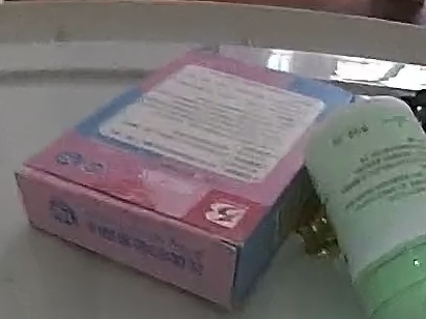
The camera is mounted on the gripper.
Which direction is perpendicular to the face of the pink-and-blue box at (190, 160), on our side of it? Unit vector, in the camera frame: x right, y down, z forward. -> [0.07, -0.84, -0.53]
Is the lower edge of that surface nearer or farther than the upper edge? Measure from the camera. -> Nearer
